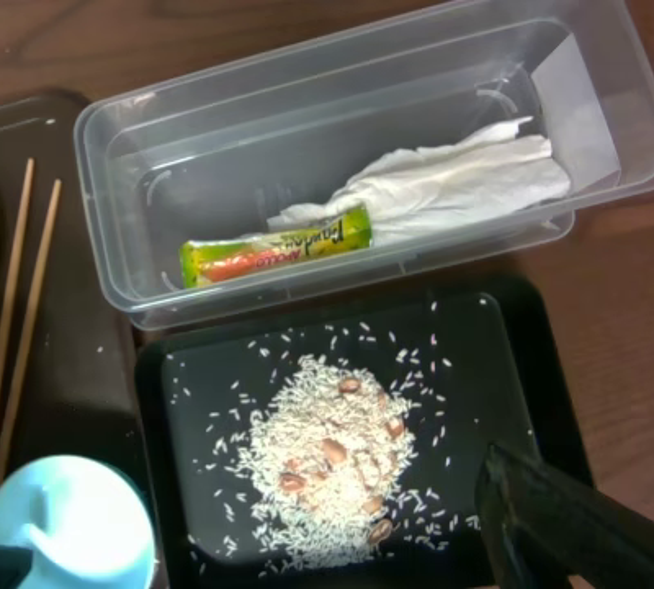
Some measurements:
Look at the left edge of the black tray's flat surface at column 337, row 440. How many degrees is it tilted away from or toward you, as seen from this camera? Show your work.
Normal (right, down, forward): [0.08, -0.15, -0.99]
Result: 5° toward me.
